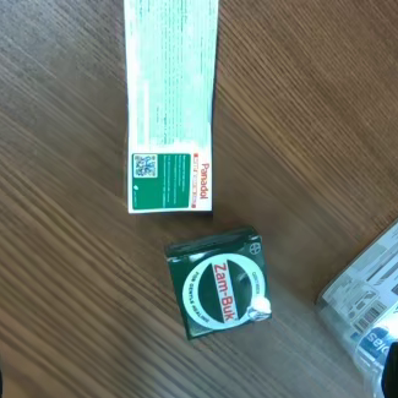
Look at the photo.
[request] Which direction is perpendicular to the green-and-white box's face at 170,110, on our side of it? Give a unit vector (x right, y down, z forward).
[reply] [0.19, 0.21, -0.96]
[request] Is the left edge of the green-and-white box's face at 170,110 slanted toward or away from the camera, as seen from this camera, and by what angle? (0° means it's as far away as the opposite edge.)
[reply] Toward the camera by 7°.
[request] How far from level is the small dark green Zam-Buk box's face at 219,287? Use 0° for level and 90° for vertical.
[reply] 2°.
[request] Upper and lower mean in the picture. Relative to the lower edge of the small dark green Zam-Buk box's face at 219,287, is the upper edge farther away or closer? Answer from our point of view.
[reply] Closer.
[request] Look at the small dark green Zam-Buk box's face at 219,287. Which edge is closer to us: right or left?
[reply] The left edge.
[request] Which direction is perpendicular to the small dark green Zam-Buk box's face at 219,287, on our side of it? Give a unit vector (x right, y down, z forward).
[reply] [0.13, 0.23, -0.96]
